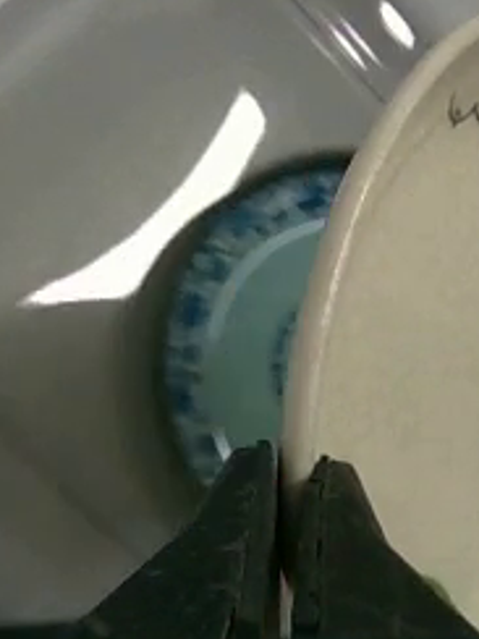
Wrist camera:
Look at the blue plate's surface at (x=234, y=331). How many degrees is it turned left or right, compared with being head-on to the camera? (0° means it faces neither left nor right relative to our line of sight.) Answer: 21° right
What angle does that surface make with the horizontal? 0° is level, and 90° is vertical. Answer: 3°
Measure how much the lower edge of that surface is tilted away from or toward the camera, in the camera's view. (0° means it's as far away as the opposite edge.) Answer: 4° toward
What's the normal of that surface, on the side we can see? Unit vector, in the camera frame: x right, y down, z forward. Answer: [0.36, -0.08, -0.93]
